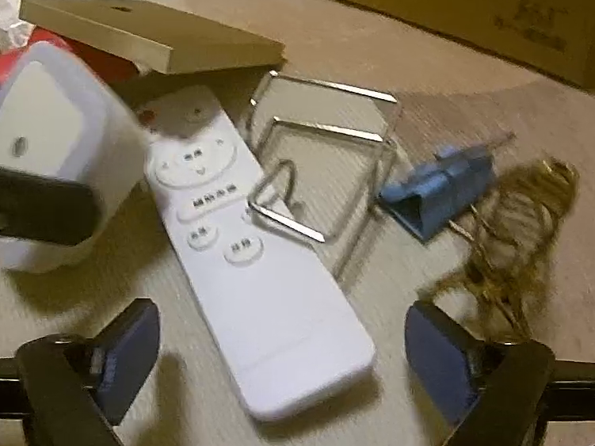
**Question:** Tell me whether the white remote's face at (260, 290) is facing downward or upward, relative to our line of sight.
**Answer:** up

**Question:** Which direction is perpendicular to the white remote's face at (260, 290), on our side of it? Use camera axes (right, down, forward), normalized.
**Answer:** (-0.14, -0.60, -0.78)

